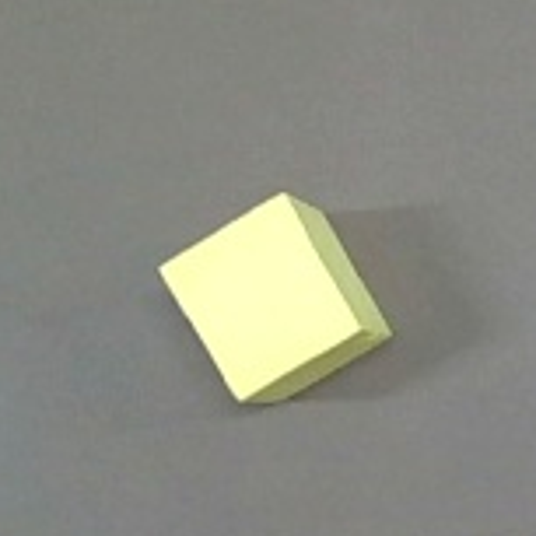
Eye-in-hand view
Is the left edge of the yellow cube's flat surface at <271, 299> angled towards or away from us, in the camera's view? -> Away from us
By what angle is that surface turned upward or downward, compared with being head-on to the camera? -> 5 degrees upward
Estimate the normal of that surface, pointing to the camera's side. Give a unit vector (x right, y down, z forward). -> x=-0.33, y=-0.10, z=-0.94
